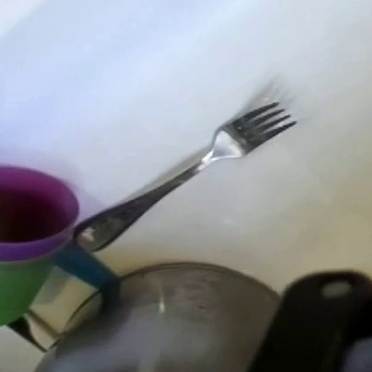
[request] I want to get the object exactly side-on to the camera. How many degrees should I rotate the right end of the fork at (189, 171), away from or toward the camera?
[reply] Turn it 32 degrees away from the camera
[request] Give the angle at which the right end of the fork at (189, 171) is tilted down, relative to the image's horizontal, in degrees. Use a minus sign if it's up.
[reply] -33
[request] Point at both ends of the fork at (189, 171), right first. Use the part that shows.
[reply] (285, 108) and (79, 244)
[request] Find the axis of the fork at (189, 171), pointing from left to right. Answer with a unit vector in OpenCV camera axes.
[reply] [0.68, -0.51, -0.53]
